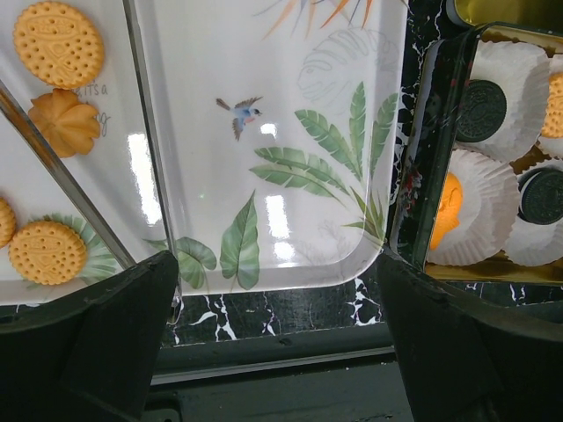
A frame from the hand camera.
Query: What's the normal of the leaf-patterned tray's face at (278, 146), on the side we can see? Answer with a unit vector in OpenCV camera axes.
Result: (0.16, 0.27, -0.95)
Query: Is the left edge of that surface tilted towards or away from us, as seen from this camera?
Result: towards
